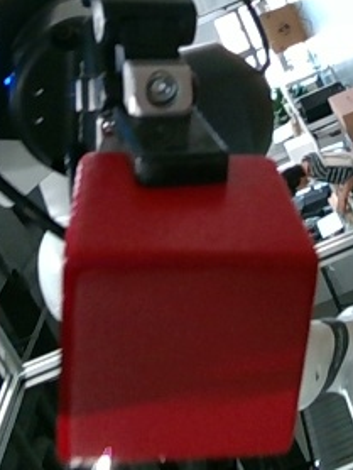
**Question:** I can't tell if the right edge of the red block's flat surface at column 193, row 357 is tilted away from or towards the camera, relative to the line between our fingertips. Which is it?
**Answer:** away

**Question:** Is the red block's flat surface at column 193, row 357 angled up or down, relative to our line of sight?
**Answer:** down

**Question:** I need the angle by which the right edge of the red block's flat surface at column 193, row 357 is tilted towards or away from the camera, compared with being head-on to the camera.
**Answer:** away by 9°

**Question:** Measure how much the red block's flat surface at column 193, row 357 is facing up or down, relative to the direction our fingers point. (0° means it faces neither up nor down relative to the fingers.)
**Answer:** down by 12°

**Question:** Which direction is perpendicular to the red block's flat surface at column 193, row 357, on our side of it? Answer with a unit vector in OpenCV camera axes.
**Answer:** (0.08, 0.53, -0.84)

